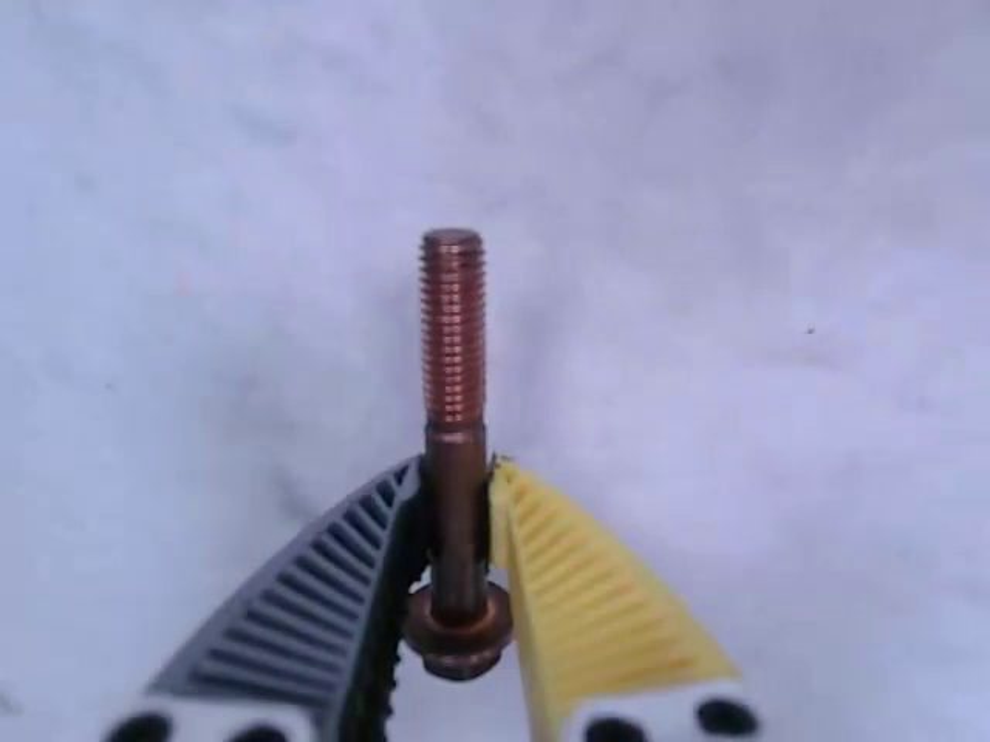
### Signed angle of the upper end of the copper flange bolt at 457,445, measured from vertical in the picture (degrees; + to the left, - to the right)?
2

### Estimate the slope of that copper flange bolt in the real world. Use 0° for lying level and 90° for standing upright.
2 degrees.

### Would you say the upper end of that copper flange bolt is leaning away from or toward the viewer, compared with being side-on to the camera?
Toward the viewer.

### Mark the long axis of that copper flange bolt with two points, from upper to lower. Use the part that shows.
450,229 and 464,679

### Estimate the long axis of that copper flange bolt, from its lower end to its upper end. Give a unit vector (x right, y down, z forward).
[-0.01, -0.94, -0.35]

